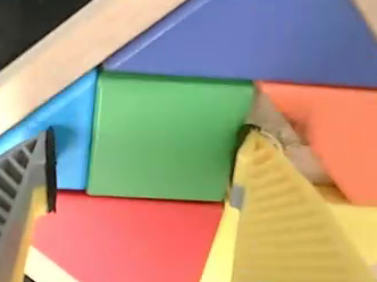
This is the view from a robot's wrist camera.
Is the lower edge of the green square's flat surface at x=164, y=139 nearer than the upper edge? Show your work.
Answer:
Normal (right, down, forward): x=0.19, y=0.60, z=-0.77
Result: no
